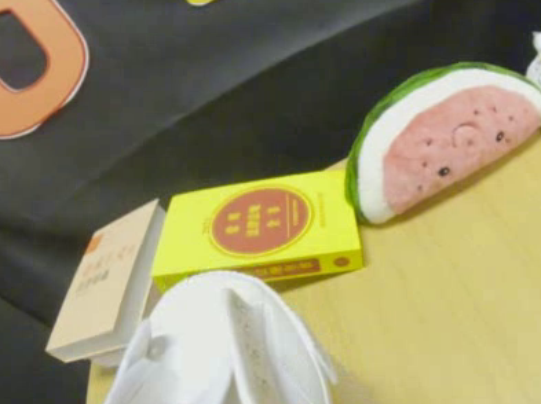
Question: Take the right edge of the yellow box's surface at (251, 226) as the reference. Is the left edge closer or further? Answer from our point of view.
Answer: further

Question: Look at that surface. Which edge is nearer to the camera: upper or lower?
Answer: lower

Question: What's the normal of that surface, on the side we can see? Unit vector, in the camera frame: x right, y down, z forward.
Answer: x=-0.17, y=-0.72, z=-0.67

